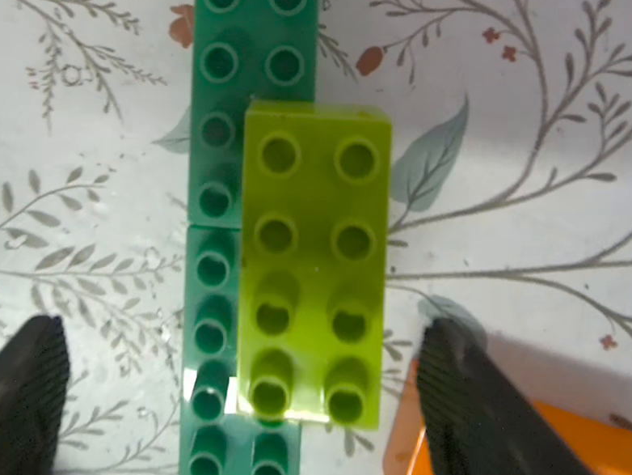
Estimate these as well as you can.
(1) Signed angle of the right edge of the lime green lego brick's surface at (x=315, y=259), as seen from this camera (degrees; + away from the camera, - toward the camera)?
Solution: 1
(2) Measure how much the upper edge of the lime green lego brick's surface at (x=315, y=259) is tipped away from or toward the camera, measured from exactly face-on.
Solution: 21 degrees toward
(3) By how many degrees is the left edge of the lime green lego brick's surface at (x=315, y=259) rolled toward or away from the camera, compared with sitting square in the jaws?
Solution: 6 degrees away
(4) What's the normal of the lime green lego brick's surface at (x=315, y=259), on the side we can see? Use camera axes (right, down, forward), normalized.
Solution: [0.02, 0.33, -0.94]
